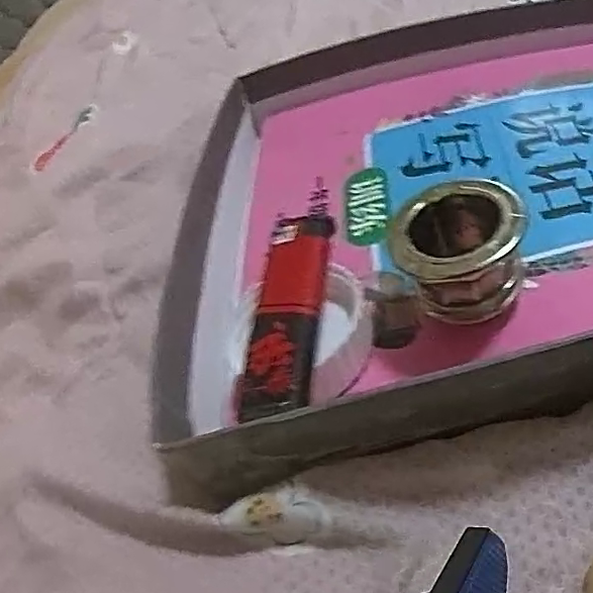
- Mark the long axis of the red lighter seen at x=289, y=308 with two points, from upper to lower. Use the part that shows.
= x=313, y=188 and x=274, y=429
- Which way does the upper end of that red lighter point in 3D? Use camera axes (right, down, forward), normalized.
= [0.12, -0.74, 0.66]
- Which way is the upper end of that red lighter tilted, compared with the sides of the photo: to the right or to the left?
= to the right
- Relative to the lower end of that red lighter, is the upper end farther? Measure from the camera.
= yes
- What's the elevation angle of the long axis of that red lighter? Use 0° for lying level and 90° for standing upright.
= 2 degrees
